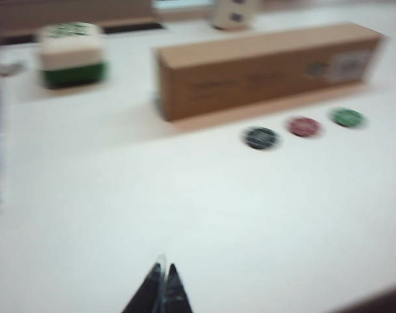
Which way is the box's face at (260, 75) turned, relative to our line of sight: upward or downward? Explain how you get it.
Normal (right, down, forward): [0.35, 0.62, -0.70]
Result: downward
